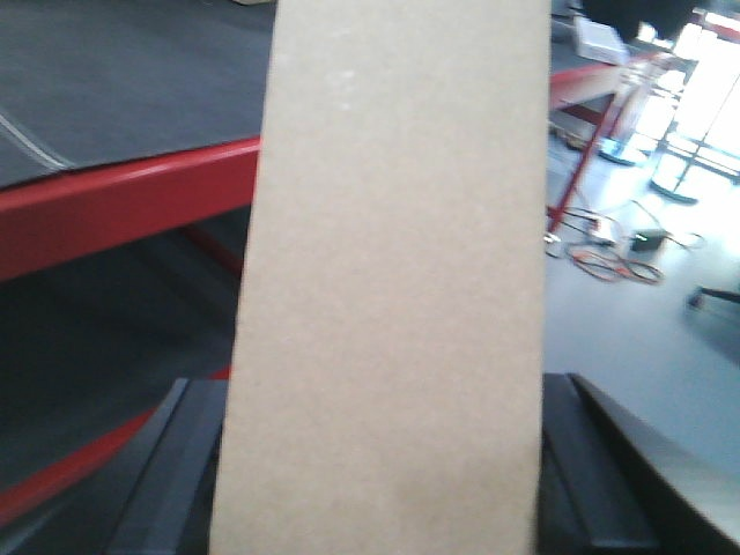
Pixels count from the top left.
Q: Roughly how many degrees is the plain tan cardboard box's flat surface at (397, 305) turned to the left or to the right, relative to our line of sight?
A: right by 4°
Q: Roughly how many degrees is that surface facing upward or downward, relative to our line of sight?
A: up by 5°
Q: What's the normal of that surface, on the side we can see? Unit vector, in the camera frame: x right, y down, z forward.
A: (0.03, -0.13, -0.99)
